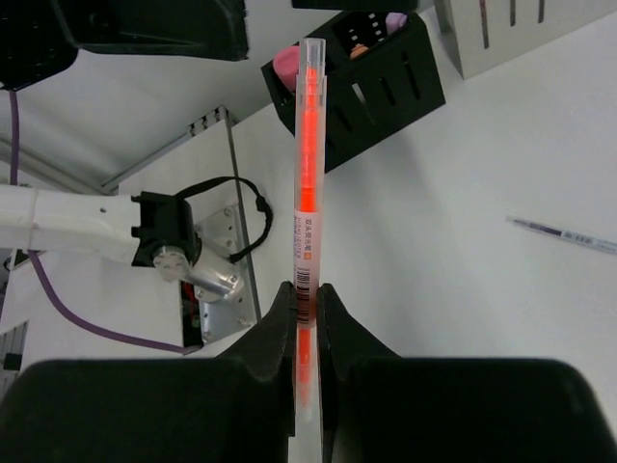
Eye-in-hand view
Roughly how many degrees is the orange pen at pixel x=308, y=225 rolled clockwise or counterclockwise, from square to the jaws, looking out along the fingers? 2° clockwise
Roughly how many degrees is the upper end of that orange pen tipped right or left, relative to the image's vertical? 1° right
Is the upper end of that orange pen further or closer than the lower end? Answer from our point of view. Closer
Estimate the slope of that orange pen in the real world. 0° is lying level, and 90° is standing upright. 37°
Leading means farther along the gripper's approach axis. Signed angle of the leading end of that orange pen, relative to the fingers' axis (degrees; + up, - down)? 59
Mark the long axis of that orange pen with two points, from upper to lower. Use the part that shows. x=311, y=38 and x=304, y=407
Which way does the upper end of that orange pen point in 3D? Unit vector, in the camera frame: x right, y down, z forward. (0.02, -0.95, -0.30)
